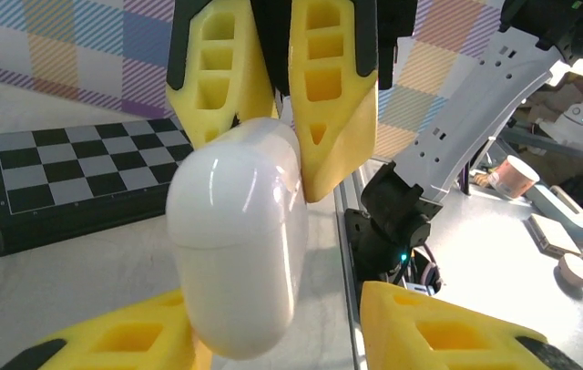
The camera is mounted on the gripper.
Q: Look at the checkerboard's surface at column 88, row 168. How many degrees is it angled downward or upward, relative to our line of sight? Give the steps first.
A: Normal (right, down, forward): [0.27, -0.77, -0.58]
Result: upward by 53°
